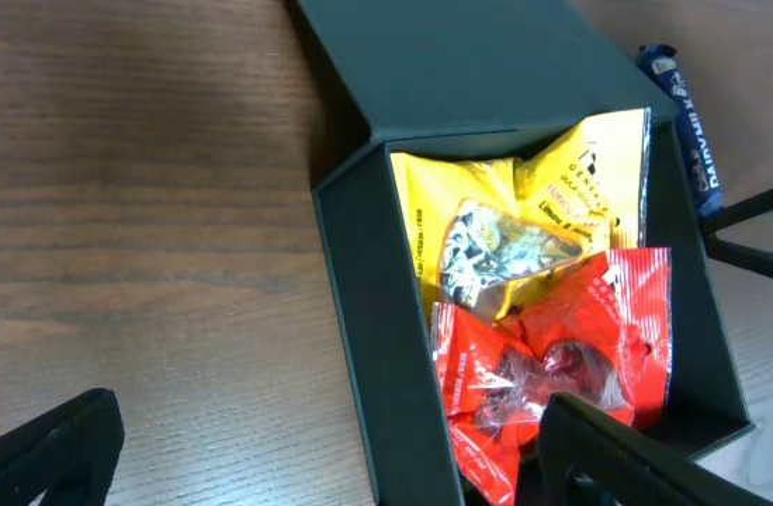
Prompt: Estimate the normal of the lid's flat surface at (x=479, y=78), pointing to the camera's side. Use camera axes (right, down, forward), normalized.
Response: [0.31, -0.57, -0.76]

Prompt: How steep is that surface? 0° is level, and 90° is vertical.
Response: 27°

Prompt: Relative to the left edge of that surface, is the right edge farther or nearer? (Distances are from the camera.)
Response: Farther

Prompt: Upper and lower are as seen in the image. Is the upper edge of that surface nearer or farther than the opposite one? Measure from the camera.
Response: Farther

